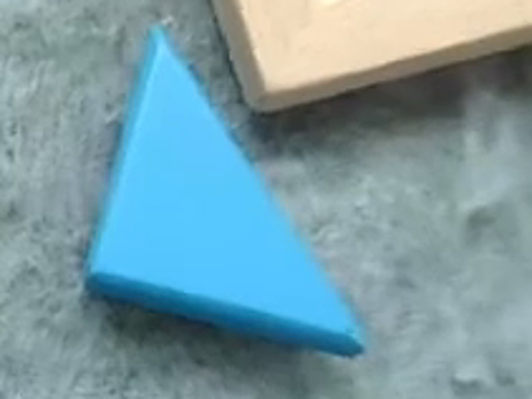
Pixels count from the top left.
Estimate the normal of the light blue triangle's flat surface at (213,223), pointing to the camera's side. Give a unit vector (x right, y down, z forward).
(0.24, -0.29, -0.93)
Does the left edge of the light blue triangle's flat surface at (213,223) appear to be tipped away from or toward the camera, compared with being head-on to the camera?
toward the camera
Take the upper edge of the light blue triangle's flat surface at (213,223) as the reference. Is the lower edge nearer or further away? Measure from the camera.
nearer
